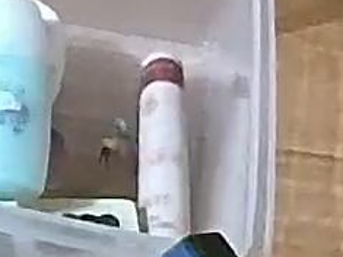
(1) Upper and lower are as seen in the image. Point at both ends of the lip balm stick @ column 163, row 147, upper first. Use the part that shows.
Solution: column 161, row 55 and column 162, row 239
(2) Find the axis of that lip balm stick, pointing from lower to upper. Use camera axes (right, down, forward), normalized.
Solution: x=-0.02, y=-0.73, z=0.68
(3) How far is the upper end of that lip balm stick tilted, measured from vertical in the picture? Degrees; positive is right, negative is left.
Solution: 0
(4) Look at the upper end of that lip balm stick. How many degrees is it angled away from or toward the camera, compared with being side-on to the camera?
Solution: 42° away.
